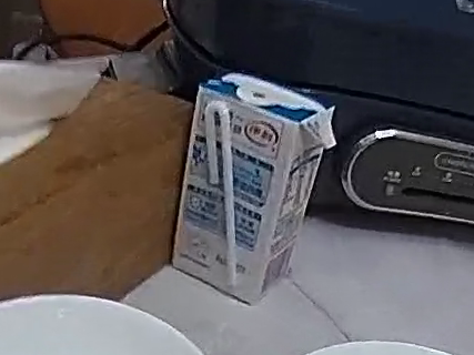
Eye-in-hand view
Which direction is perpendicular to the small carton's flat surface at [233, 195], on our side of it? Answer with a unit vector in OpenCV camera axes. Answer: (-0.46, 0.40, -0.79)
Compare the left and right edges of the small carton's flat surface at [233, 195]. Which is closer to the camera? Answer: right
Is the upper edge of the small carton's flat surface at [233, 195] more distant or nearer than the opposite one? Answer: nearer
